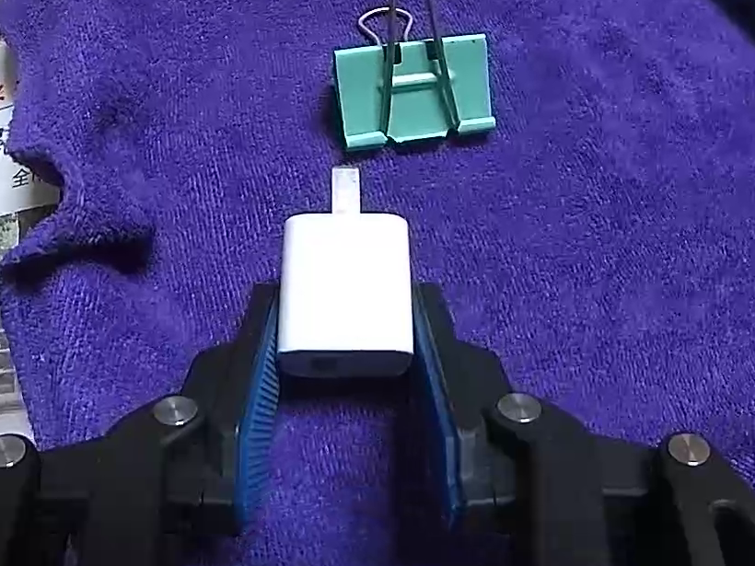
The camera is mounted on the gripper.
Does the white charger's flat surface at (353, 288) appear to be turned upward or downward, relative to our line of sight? Up
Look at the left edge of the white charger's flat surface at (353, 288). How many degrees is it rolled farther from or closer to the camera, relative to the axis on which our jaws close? 4° farther
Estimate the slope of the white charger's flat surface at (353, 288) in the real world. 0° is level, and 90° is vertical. 1°
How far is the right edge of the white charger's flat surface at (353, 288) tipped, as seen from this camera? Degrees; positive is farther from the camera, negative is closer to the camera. -2
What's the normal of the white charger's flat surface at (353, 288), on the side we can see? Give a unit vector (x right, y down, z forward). x=0.00, y=-0.35, z=-0.94
